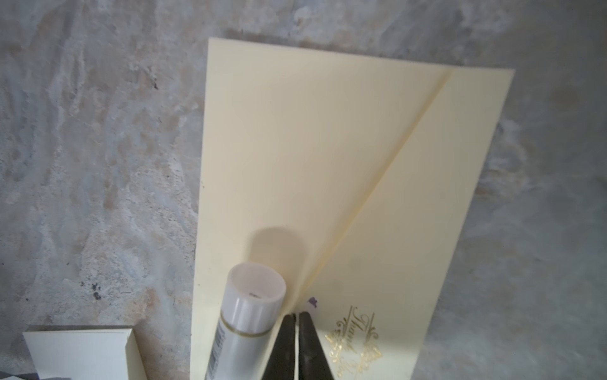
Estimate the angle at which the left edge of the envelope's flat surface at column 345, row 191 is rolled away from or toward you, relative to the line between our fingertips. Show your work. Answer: Normal (right, down, forward): [-0.18, 0.10, -0.98]
Line between the fingertips: [1.00, 0.00, 0.06]
Result: 14° away from me
